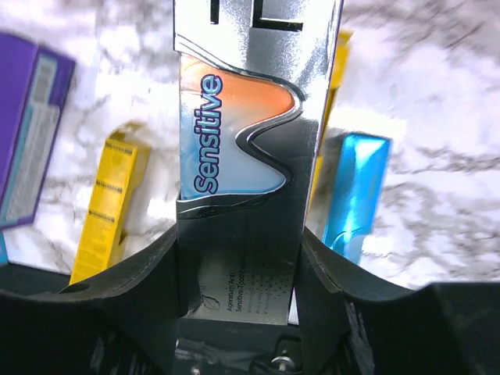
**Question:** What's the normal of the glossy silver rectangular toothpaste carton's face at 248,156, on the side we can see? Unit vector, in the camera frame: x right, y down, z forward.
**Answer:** [-0.03, 0.37, -0.93]

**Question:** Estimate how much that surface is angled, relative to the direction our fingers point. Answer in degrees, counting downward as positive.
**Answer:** -28

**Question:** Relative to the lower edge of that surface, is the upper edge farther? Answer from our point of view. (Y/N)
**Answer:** N

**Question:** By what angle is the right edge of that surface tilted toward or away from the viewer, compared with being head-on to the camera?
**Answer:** Toward by 2 deg.

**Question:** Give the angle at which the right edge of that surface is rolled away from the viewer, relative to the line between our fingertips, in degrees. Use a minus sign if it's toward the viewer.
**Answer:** -2

